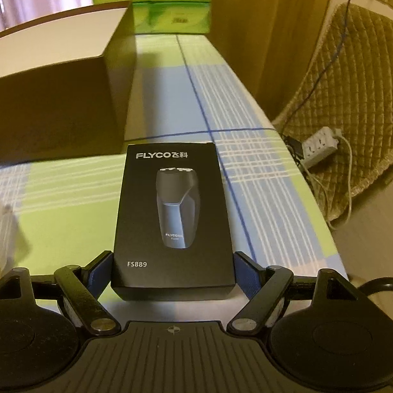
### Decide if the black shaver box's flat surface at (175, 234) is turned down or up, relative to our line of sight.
Up.

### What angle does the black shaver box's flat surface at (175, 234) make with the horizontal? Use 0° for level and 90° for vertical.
2°.

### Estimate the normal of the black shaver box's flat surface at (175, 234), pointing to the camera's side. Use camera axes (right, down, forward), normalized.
(0.06, -0.56, -0.83)

